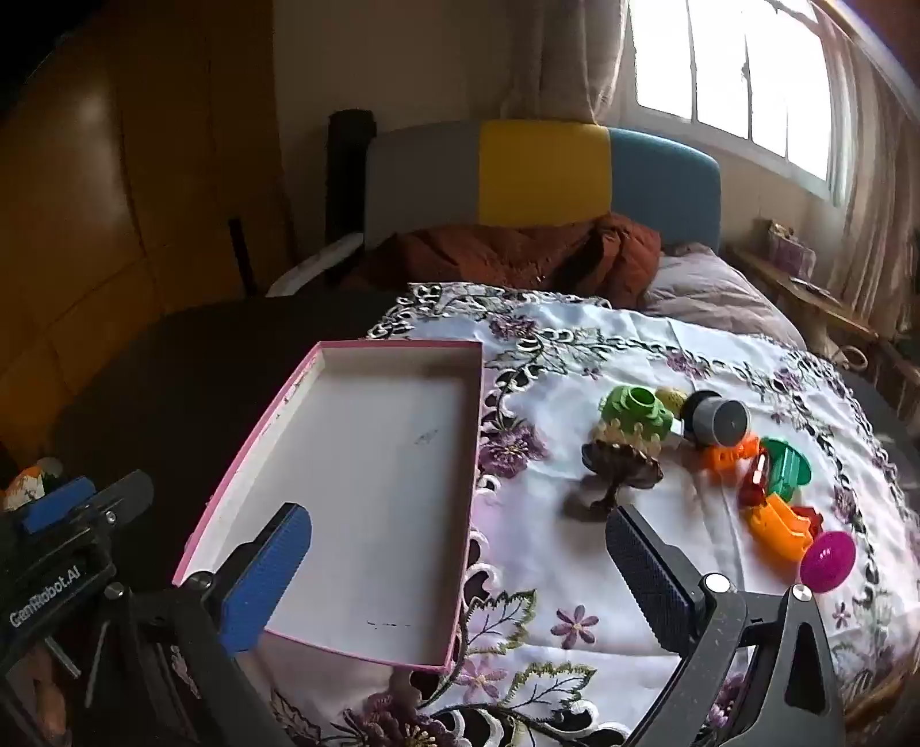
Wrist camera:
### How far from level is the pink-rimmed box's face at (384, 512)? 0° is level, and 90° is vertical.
1°.

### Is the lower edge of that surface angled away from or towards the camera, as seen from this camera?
Towards the camera.

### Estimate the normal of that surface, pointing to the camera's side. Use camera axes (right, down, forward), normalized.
(-0.04, -0.81, -0.58)

